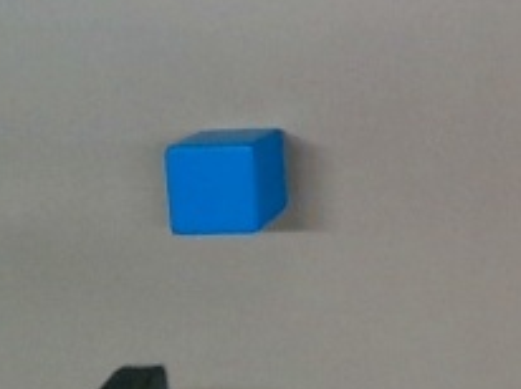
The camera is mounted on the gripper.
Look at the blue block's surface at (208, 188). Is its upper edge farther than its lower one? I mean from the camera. No
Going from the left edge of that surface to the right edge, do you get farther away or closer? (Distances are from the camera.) Closer
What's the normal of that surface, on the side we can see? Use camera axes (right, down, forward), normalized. [-0.33, 0.22, -0.92]
